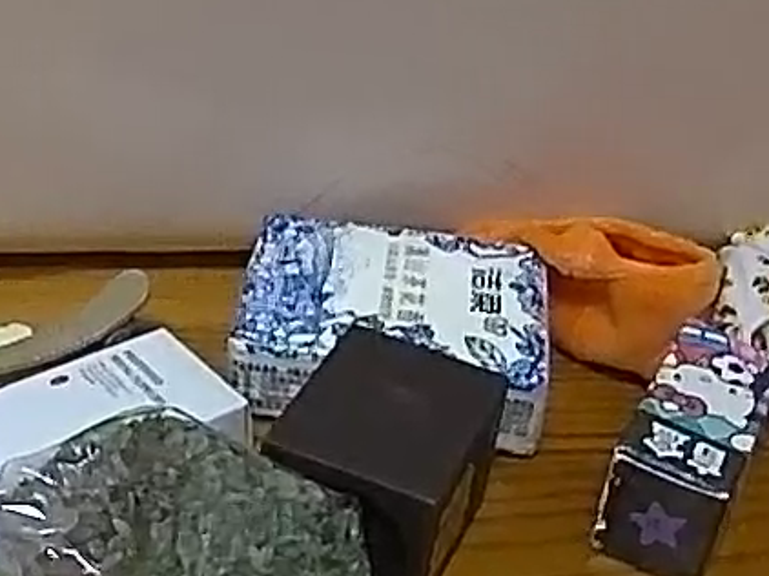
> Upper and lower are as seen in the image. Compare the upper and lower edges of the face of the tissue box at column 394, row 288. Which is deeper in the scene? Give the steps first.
Normal (right, down, forward): (0.09, -0.78, -0.62)
Result: upper
